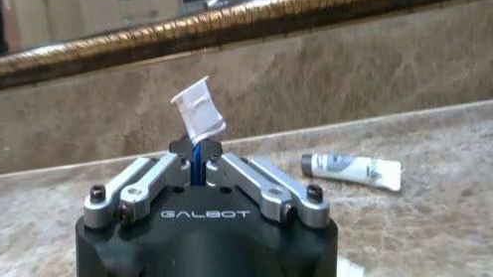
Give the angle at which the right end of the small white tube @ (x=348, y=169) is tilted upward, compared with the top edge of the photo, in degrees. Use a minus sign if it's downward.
-9

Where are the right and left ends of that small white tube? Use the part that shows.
(x=401, y=178) and (x=301, y=161)

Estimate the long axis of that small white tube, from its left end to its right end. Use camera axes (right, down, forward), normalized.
[0.93, 0.08, -0.35]

